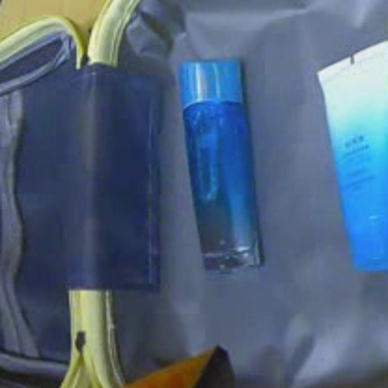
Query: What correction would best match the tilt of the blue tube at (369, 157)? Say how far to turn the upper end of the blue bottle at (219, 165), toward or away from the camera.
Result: Turn it 8 degrees away from the camera.
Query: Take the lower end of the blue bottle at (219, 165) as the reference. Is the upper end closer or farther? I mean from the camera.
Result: Farther.
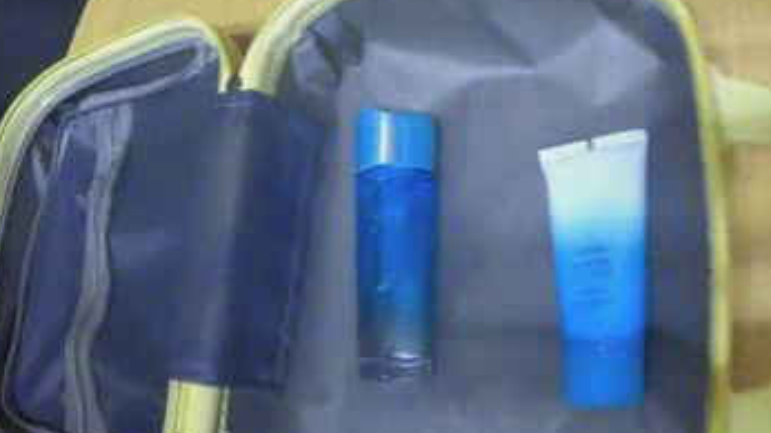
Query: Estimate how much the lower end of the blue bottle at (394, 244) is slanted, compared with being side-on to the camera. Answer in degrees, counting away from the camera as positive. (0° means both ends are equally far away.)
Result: -10
